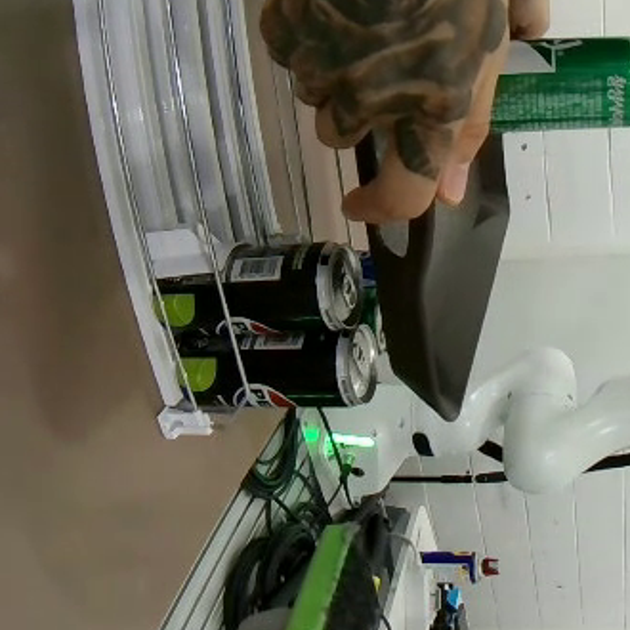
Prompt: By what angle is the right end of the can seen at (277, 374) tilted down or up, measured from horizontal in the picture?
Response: up by 3°

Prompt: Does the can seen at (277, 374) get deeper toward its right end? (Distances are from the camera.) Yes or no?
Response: no

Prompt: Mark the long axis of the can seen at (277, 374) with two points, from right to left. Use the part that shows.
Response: (376, 369) and (179, 378)

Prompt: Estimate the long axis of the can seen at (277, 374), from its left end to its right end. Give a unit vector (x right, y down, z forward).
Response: [0.93, -0.07, -0.37]

